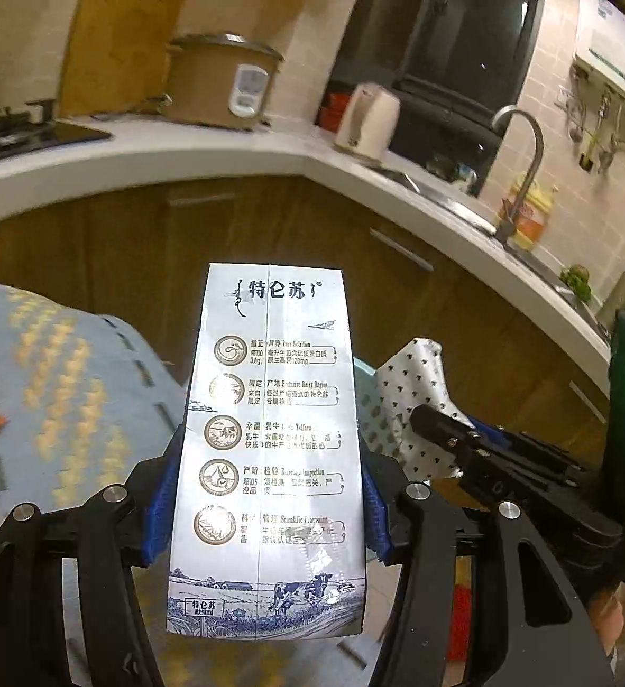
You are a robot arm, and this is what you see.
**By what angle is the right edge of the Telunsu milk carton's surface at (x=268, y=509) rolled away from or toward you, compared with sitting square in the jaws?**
Away by 2°

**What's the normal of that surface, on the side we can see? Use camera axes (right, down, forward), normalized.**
[0.16, -0.55, -0.82]

